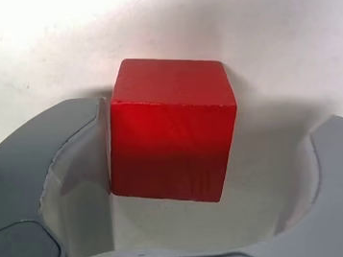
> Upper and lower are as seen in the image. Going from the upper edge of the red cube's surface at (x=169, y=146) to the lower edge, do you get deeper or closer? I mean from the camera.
deeper
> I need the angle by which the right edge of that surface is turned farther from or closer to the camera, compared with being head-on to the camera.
closer by 1°
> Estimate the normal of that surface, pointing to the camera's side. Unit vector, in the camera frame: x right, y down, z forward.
x=-0.01, y=0.42, z=-0.91
